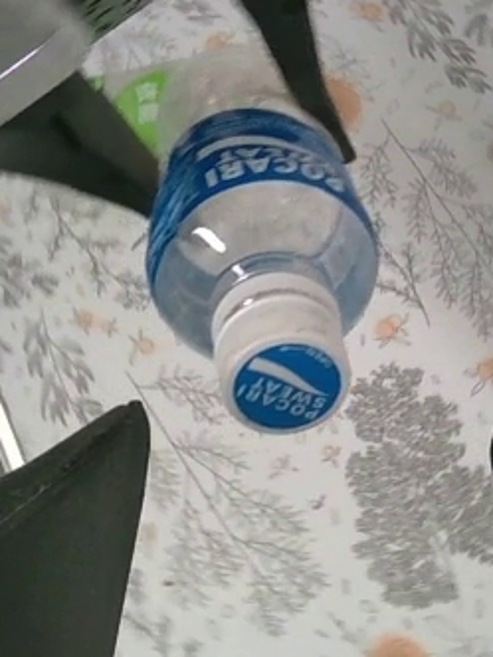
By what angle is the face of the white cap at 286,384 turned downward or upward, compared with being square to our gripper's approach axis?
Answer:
18 degrees upward
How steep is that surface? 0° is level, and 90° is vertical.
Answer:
50 degrees
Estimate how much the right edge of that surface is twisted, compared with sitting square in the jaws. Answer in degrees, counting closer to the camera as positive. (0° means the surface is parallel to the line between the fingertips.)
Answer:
-10
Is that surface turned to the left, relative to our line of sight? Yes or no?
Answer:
no
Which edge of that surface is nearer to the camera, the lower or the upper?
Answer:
the upper edge
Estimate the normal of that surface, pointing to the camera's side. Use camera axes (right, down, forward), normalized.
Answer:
(0.08, 0.52, -0.85)
